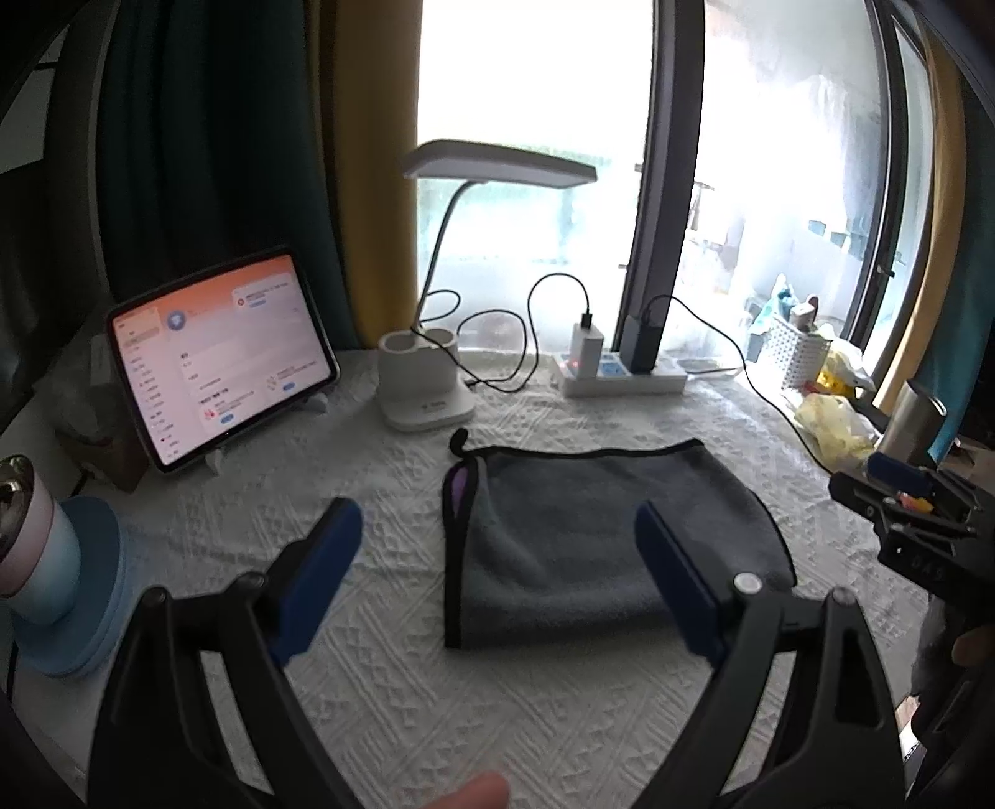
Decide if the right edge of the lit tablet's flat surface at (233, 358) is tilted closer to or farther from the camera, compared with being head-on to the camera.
Farther
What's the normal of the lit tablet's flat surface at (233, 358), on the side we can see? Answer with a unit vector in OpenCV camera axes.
x=0.77, y=-0.04, z=-0.64
